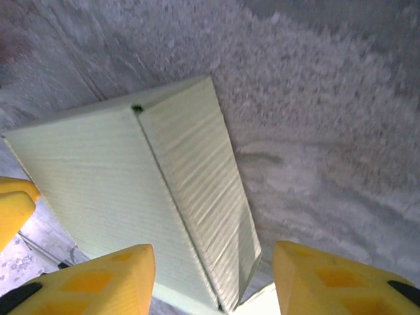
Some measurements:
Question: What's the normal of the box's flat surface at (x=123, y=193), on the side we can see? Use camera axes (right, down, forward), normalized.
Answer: x=-0.54, y=0.47, z=-0.70

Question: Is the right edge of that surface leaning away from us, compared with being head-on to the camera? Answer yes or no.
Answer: No

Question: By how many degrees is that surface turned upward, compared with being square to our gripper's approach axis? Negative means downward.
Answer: -8

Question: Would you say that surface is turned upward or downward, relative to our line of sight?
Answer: Downward

